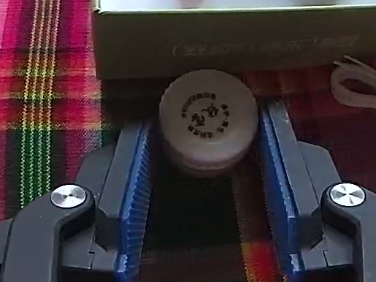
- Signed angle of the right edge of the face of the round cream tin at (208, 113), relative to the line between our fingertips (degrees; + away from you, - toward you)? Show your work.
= Normal (right, down, forward): (-0.02, -0.36, -0.93)
Line between the fingertips: (1.00, 0.01, -0.02)
Result: 0
